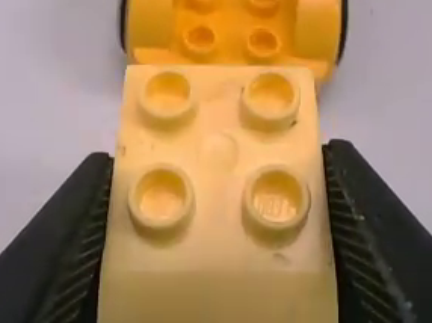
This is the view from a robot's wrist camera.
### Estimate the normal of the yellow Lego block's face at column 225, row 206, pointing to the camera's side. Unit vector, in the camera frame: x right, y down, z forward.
[0.01, -0.38, -0.93]

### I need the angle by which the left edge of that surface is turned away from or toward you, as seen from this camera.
Toward me by 1°.

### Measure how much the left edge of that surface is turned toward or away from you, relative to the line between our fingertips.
0°.

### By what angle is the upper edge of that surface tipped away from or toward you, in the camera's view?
Away from me by 18°.

